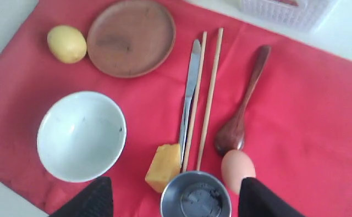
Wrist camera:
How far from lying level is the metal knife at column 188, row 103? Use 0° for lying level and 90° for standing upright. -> 2 degrees
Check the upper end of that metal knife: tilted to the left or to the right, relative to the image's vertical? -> right
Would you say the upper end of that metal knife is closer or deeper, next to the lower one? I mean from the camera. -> deeper
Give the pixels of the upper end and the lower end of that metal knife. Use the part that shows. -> column 197, row 39 and column 178, row 165
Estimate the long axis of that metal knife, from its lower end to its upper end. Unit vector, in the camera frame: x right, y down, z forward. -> [0.15, -0.94, 0.30]
